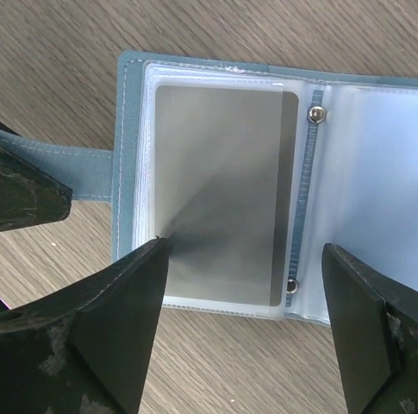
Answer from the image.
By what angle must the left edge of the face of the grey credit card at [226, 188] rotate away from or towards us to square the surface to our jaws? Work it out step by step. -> Normal (right, down, forward): (-0.18, 0.19, -0.96)
Line between the fingertips: (0.99, 0.01, -0.10)
Result: turn it towards us by 4°
